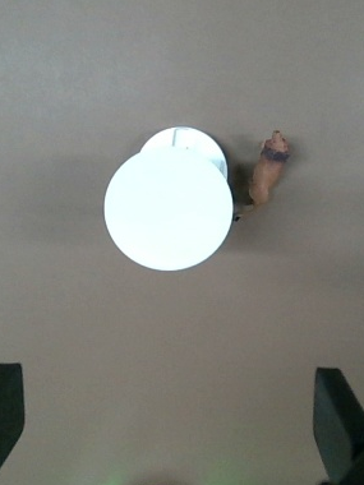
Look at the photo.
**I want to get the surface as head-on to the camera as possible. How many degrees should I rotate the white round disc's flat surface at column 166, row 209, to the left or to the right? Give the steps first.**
Normal (right, down, forward): (0.01, -0.04, -1.00)
Result: turn it 1 degree right

